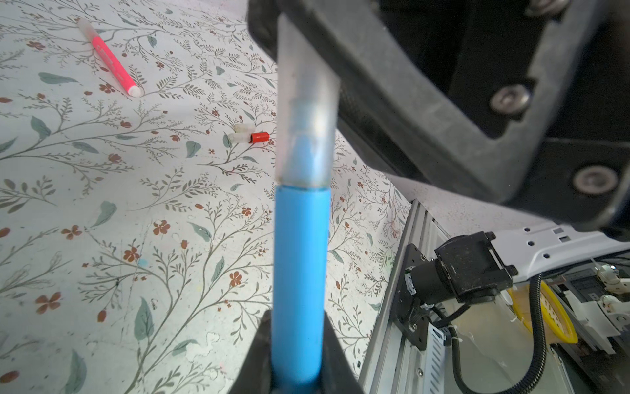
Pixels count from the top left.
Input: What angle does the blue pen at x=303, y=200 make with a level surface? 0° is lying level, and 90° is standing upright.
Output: 40°
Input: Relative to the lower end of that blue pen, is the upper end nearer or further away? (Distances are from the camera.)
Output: nearer
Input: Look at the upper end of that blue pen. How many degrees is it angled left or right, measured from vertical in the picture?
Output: 1° right
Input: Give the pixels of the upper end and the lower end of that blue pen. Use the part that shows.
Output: x=304, y=15 and x=300, y=393
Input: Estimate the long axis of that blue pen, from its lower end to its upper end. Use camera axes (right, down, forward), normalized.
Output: (0.02, -0.98, -0.17)
